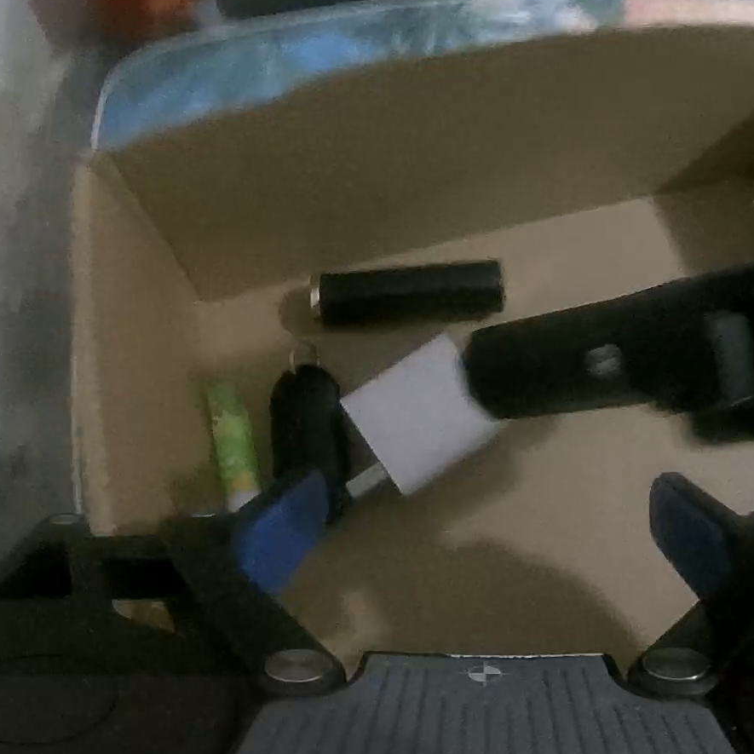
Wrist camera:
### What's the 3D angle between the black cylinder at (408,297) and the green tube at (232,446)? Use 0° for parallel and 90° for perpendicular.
81 degrees

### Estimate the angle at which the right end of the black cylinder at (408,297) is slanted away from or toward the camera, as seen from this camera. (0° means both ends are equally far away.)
1 degree toward the camera

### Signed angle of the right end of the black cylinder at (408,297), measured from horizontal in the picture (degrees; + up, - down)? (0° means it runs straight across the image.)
6

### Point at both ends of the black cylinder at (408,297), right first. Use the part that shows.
(505,286) and (311,308)

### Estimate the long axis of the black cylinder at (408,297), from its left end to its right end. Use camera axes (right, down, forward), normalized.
[0.99, -0.12, -0.07]

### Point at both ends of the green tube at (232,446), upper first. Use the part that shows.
(221,383) and (246,508)

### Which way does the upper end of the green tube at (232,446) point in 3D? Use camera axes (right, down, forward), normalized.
[-0.25, -0.92, 0.31]

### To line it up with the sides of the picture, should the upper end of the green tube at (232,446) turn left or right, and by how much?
Turn it 11 degrees right

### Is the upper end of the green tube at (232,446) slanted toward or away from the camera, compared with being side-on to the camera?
Away from the camera

